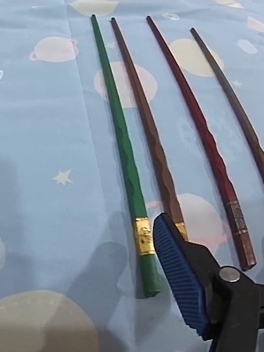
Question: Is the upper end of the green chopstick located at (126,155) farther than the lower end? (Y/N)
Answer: Y

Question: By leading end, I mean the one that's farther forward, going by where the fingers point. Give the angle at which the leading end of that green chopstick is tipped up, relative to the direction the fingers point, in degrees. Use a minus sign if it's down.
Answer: 38

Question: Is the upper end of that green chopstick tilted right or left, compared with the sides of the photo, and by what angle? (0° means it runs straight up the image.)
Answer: Left by 12°

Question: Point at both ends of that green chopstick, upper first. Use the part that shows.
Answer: (92,15) and (152,296)

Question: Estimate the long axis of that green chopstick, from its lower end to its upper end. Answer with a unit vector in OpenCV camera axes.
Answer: [-0.18, -0.86, 0.47]

